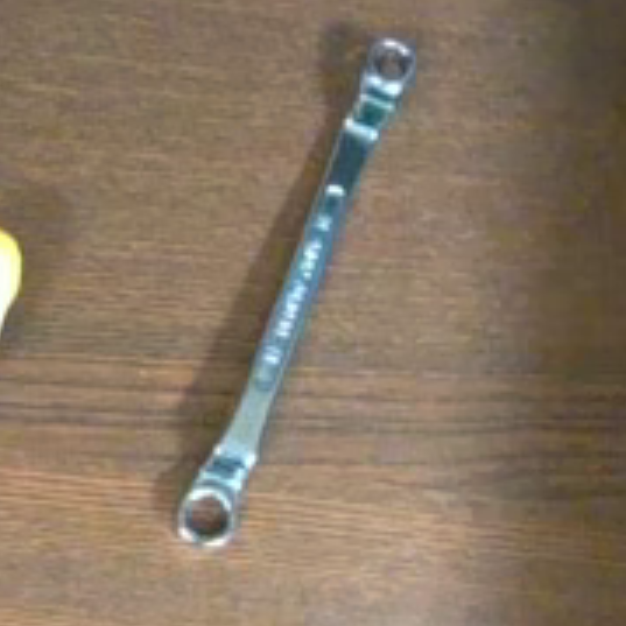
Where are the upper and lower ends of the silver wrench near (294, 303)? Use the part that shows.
(396, 41) and (198, 545)
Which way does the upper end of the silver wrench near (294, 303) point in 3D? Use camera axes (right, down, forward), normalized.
(0.33, -0.90, 0.28)
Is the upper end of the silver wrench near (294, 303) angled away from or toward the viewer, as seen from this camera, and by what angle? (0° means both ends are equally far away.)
Away by 17 degrees.
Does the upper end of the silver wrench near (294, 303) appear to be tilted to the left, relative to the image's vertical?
No.
